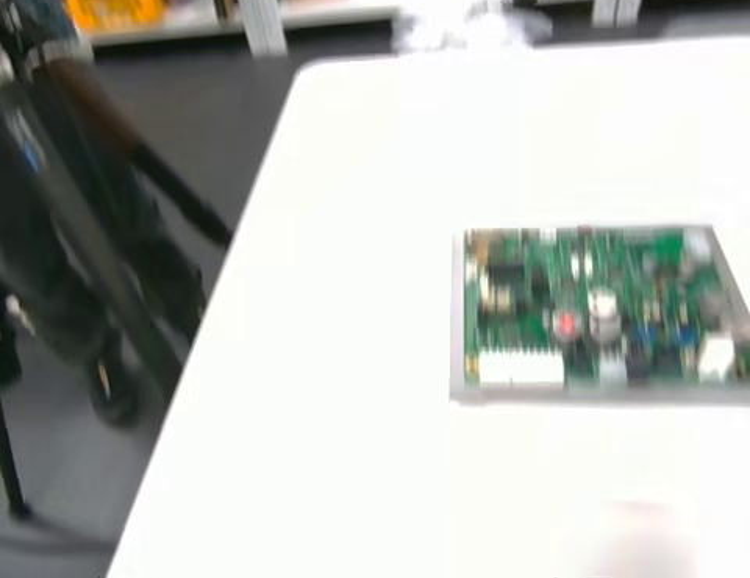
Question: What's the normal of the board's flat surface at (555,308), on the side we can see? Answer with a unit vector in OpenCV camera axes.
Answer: x=-0.10, y=-0.71, z=-0.70

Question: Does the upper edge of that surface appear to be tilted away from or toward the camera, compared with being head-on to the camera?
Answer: away from the camera

